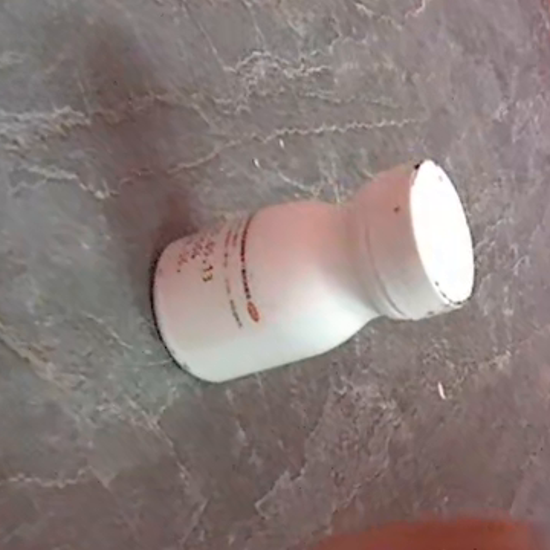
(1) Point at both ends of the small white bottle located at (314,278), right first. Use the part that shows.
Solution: (466,220) and (162,335)
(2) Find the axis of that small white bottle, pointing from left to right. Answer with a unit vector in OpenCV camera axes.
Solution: [0.83, -0.30, -0.48]
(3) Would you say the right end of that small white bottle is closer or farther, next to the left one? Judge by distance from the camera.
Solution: closer
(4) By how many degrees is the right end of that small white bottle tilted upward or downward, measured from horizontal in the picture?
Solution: up by 21 degrees
